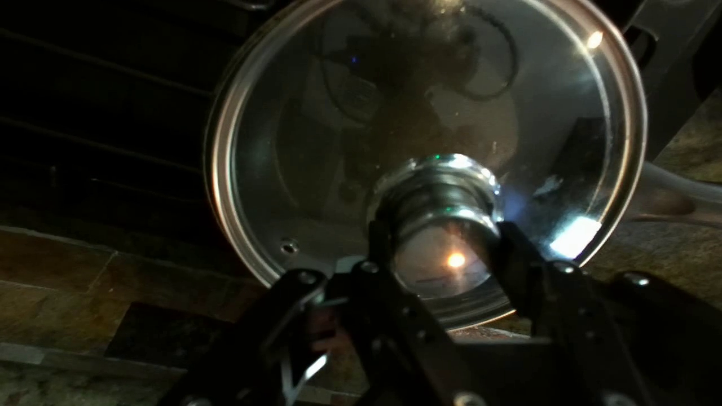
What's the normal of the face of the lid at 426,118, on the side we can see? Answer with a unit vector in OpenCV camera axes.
[0.05, 0.53, -0.84]
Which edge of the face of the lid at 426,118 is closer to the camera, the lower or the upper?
Upper
